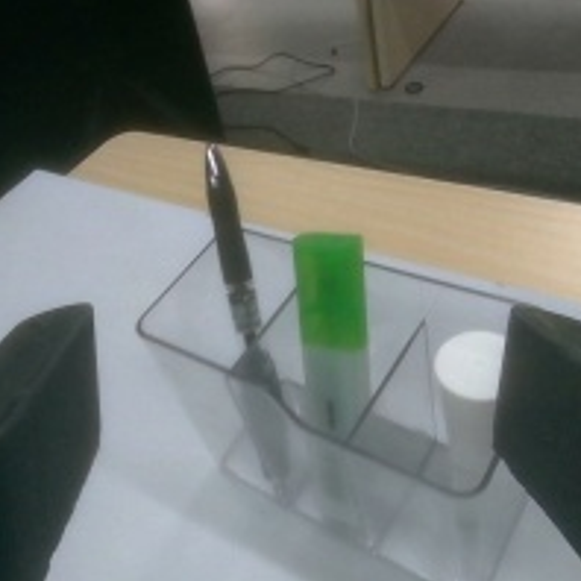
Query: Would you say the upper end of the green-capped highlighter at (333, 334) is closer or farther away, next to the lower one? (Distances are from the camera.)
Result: closer
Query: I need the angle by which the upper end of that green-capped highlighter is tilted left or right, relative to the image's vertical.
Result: left by 3°
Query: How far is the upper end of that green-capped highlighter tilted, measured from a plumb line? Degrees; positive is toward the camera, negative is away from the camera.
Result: -27
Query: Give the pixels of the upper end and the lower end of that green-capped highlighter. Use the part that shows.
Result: (327, 231) and (338, 438)
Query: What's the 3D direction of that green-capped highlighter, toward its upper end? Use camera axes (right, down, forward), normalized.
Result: x=-0.07, y=-0.95, z=-0.30
